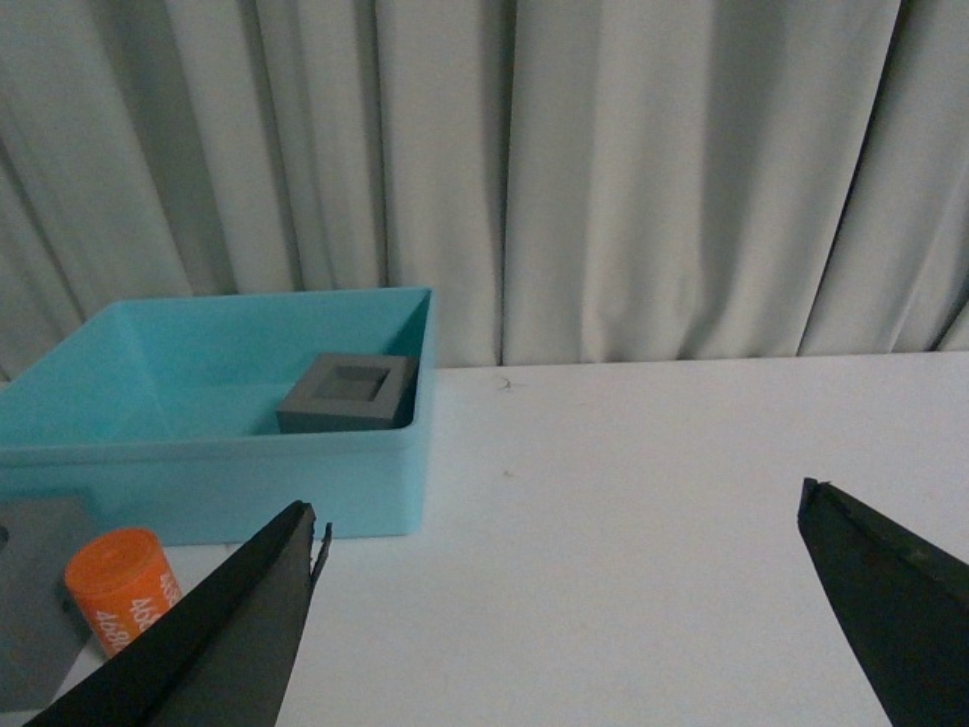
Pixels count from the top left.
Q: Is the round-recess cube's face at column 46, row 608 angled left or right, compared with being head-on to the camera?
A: Right.
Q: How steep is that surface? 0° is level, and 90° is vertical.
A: 89 deg.
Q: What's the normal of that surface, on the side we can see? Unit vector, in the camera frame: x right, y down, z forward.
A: x=1.00, y=-0.02, z=0.01
